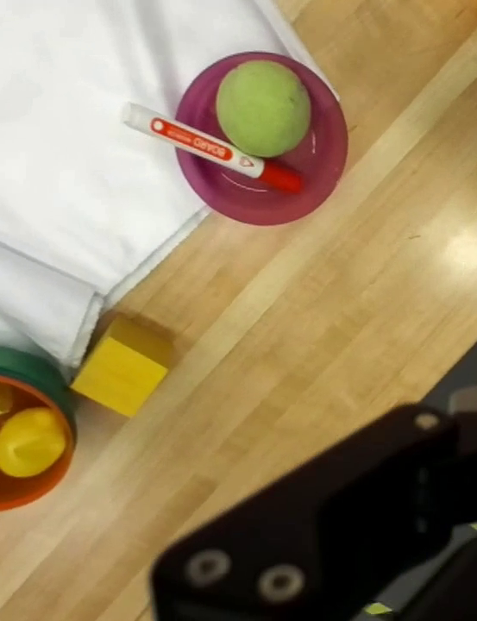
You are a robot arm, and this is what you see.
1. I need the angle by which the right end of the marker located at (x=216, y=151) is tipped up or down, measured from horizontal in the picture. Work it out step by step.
Ends: right (x=301, y=188); left (x=122, y=111)
Result: 23 degrees down
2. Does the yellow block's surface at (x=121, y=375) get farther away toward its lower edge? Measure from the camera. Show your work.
Normal (right, down, forward): [0.00, 0.36, -0.93]
Result: Yep
